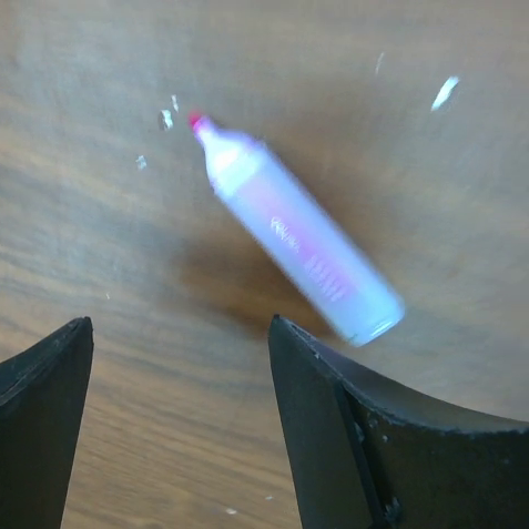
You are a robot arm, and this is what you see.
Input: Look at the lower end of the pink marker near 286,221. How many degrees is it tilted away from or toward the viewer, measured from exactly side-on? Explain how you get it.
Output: Ends: lower 384,333; upper 192,114
Axis, upper to lower (right, down, forward): x=0.64, y=0.76, z=-0.02
Result: 4 degrees toward the viewer
